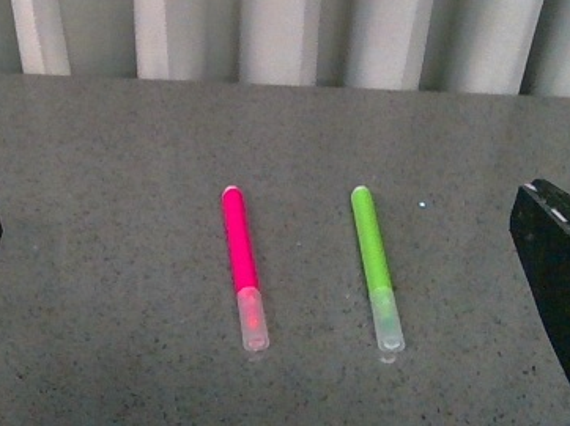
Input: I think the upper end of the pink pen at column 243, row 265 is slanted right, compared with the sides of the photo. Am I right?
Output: Nope
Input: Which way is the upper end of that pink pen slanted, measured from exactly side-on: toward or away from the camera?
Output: Away from the camera
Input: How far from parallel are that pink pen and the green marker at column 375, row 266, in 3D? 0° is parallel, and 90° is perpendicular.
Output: 9 degrees
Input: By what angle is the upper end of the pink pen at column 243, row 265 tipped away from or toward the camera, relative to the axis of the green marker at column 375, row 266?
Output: 0 degrees
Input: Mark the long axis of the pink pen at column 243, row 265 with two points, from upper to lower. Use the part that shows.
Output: column 229, row 186 and column 258, row 351
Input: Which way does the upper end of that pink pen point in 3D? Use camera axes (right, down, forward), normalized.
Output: x=-0.18, y=-0.70, z=0.69
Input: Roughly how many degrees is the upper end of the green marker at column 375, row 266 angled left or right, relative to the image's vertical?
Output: Left by 12 degrees
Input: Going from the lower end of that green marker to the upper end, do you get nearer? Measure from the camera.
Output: Nope
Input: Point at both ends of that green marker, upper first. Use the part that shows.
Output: column 358, row 187 and column 392, row 353
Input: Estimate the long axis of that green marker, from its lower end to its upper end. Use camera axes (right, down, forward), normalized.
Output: x=-0.03, y=-0.71, z=0.71
